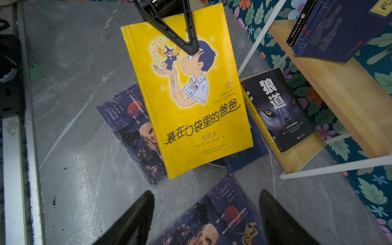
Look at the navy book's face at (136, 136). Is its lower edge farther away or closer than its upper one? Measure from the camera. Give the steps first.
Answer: Normal (right, down, forward): (0.21, -0.37, -0.91)
Result: closer
